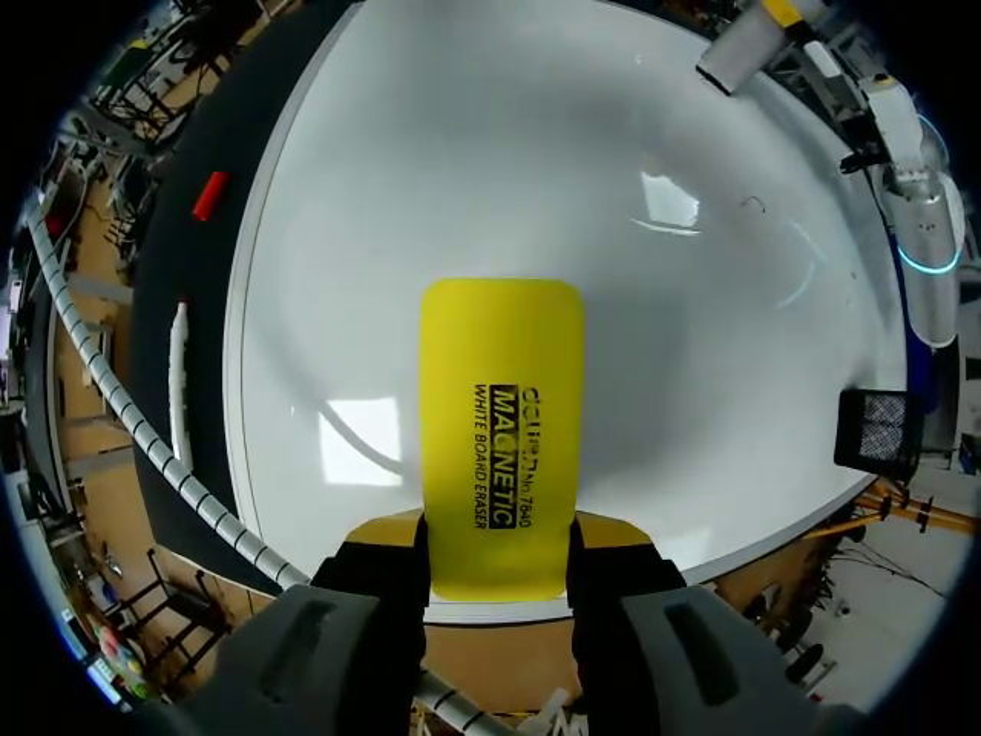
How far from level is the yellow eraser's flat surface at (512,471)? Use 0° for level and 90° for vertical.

2°

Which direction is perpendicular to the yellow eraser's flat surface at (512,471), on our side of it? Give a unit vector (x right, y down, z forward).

[0.02, 0.01, -1.00]

